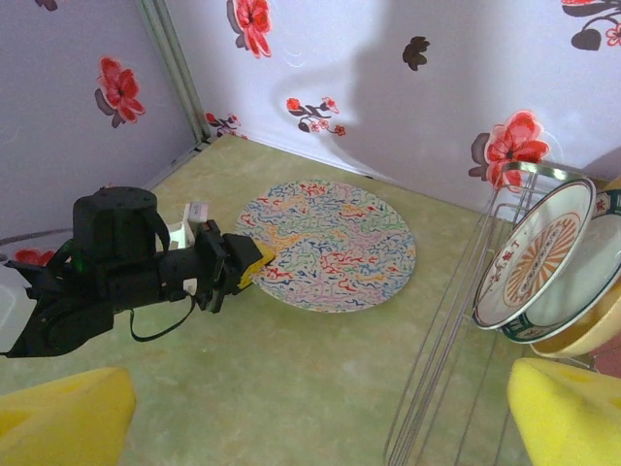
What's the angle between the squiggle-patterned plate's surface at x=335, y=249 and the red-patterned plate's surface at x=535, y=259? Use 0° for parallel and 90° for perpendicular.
78°
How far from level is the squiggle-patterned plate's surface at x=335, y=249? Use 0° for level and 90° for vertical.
11°
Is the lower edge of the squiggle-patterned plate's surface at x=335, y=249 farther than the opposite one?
No
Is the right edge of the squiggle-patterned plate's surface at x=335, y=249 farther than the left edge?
Yes
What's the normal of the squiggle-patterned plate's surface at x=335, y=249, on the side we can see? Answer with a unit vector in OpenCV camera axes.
(0.07, -0.70, -0.71)
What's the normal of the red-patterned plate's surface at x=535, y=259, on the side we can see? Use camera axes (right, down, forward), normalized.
(-0.84, -0.52, 0.14)
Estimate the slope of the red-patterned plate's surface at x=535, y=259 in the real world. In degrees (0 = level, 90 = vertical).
70°
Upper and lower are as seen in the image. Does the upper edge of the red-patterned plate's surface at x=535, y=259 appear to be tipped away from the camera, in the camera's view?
Yes
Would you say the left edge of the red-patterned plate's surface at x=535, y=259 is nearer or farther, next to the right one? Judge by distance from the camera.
Farther
